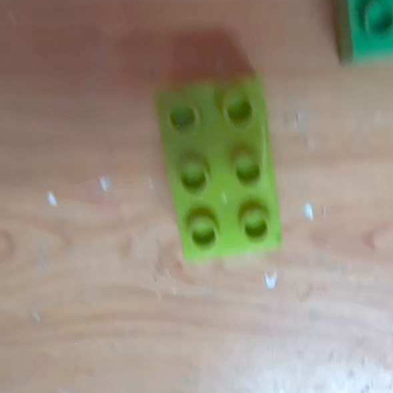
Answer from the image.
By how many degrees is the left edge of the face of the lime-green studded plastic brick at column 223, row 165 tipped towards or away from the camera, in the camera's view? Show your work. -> Normal (right, down, forward): x=-0.07, y=0.08, z=-0.99
Result: 1° away from the camera.
